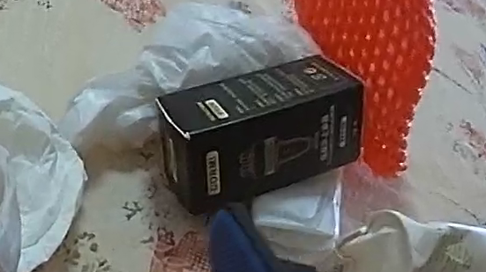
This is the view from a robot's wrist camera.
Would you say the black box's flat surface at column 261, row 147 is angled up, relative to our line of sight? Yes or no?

no

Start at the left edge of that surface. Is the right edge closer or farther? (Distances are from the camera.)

farther

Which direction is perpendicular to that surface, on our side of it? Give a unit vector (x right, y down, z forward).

(0.43, 0.42, -0.80)

